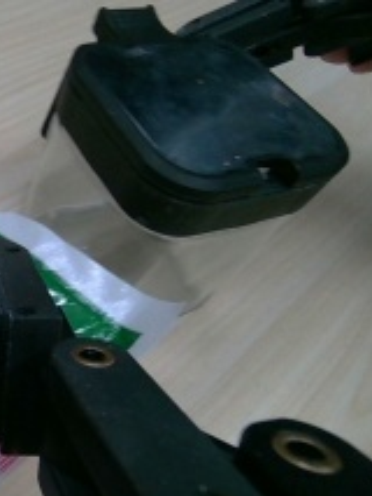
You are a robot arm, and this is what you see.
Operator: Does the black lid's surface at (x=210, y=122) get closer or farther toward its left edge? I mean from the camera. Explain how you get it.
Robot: Normal (right, down, forward): [0.42, -0.59, -0.69]
Result: Closer.
